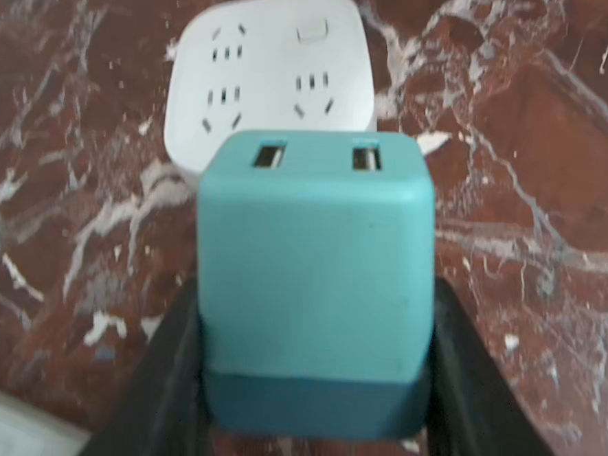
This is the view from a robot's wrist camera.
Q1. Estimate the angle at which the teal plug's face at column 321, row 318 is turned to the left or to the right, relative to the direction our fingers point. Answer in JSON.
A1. {"direction": "left", "degrees": 5}

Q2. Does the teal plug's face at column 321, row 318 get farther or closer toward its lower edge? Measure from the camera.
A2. Farther

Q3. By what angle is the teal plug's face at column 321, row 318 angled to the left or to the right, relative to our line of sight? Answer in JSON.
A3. {"direction": "left", "degrees": 6}

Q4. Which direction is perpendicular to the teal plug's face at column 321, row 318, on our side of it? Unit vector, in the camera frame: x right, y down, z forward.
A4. x=-0.12, y=0.44, z=-0.89

